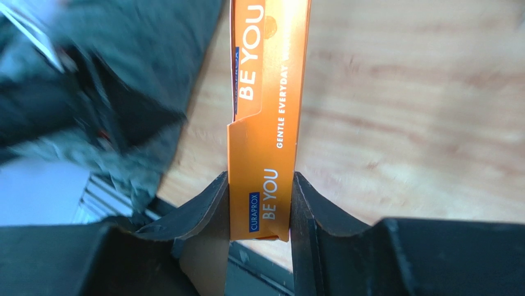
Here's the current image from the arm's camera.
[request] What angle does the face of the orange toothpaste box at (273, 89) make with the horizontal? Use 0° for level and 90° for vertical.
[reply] 34°
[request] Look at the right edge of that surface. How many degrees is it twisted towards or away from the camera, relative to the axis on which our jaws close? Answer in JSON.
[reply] {"direction": "towards", "degrees": 6}
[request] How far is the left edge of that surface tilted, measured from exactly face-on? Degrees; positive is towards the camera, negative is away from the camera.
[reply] -4
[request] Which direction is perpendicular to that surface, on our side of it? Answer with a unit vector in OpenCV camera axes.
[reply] [-0.11, 0.27, -0.96]
